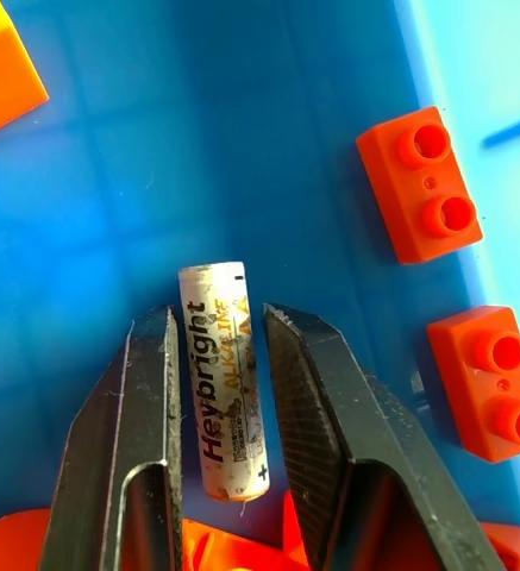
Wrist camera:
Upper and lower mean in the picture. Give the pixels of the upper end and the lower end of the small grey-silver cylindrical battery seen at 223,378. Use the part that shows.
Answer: 210,263 and 237,503
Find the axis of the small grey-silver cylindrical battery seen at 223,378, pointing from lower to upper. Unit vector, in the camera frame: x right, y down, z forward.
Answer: x=-0.11, y=-0.99, z=-0.07
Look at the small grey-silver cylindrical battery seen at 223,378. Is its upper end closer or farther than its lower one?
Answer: closer
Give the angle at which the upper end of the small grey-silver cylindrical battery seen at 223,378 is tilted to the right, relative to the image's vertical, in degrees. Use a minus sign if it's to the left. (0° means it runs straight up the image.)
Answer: -6
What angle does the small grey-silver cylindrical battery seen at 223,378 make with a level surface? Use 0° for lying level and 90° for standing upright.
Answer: 4 degrees
